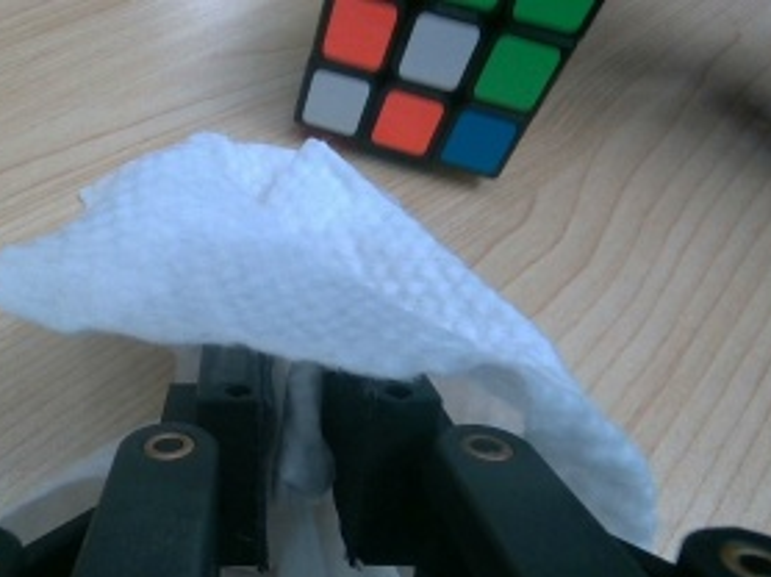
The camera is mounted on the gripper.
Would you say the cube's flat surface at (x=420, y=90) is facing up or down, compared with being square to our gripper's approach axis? Down.
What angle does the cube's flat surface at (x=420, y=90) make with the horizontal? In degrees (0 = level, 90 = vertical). 84 deg.
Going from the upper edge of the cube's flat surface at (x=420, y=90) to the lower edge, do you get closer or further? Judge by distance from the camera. Further.
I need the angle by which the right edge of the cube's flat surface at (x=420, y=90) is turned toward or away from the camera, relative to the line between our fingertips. 17 deg toward.
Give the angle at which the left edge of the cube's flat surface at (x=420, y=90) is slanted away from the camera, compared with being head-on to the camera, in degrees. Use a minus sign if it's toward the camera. 5
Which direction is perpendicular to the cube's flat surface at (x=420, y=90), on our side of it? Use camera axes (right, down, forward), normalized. (-0.13, 0.67, -0.73)
